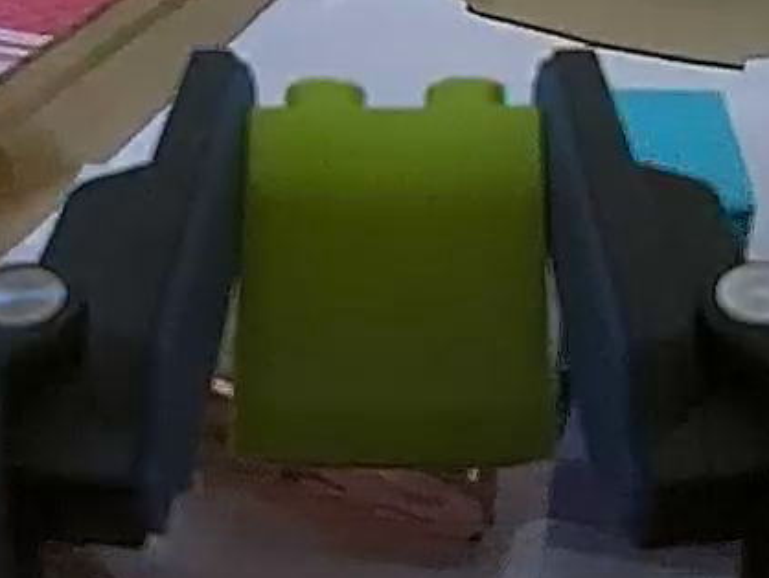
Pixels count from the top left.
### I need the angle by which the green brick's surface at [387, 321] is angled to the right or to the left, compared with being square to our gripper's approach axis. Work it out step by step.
Normal (right, down, forward): [-0.02, 0.03, -1.00]
Fingers: [0.00, -0.65, 0.76]
Result: Left by 2 degrees

